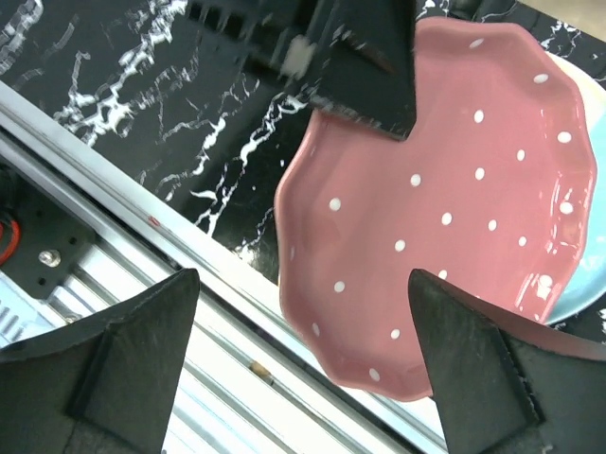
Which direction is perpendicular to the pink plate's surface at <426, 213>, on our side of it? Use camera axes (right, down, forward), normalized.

x=0.35, y=0.21, z=-0.91

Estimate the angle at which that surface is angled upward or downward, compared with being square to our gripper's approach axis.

36 deg up

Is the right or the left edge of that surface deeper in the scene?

right

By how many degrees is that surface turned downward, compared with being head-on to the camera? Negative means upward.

13

